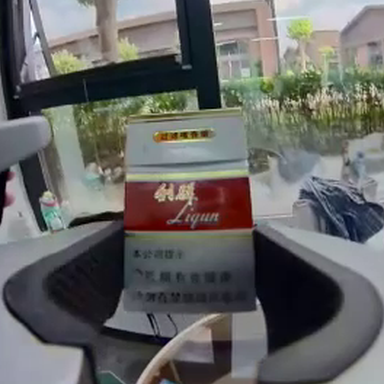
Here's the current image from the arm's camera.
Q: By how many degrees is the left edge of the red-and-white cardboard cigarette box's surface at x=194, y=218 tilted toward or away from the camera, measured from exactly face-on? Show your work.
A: Normal (right, down, forward): [-0.06, -0.02, -1.00]
Result: 3 degrees away
